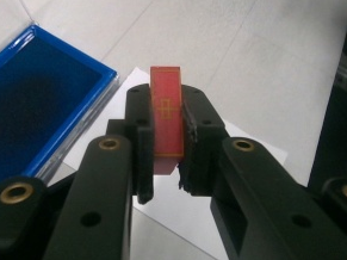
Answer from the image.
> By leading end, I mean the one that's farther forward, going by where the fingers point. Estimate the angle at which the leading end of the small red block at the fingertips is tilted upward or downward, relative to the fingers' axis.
59 degrees up
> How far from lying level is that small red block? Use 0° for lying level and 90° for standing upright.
10 degrees
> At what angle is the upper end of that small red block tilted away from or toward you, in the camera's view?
16 degrees away
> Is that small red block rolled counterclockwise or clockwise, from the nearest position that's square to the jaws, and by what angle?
1 degree CCW
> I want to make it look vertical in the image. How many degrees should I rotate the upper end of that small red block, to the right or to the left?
Turn it 2 degrees right
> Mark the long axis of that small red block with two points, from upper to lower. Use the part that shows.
165,65 and 169,174
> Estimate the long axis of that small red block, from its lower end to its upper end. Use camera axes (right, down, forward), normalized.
(-0.04, -0.97, 0.23)
